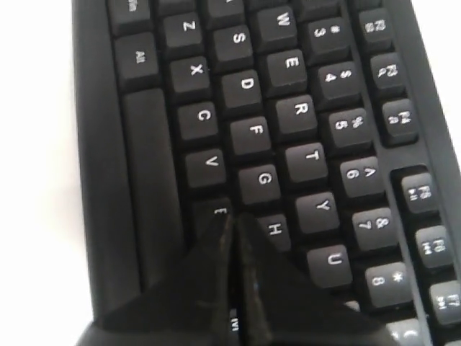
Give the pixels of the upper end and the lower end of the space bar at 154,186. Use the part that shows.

144,90 and 164,285

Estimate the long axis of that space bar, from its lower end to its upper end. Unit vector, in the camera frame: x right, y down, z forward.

(-0.14, -0.98, 0.14)

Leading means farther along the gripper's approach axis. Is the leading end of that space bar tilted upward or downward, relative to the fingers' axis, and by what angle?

upward by 59°

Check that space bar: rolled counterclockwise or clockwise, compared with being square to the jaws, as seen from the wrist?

counterclockwise

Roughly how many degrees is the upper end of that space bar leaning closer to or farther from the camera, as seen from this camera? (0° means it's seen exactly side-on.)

farther from the camera by 8°

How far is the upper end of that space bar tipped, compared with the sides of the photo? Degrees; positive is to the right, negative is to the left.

-6

